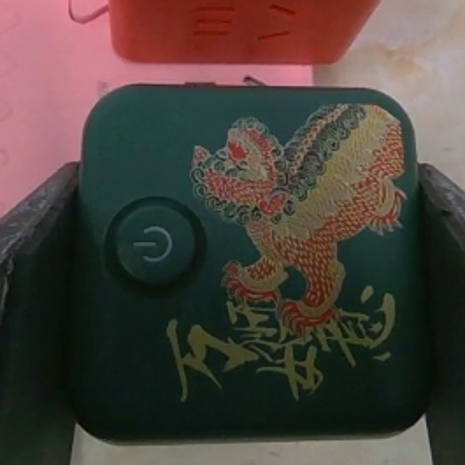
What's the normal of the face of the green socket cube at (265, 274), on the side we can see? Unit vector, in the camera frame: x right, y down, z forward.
[0.02, -0.14, -0.99]
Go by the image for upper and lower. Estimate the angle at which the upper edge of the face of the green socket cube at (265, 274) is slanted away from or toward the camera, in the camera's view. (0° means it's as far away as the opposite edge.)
away by 5°
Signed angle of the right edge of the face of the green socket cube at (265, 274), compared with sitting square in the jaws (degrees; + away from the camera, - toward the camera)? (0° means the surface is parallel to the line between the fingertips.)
4
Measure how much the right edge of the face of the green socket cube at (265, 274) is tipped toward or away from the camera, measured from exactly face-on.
away by 4°
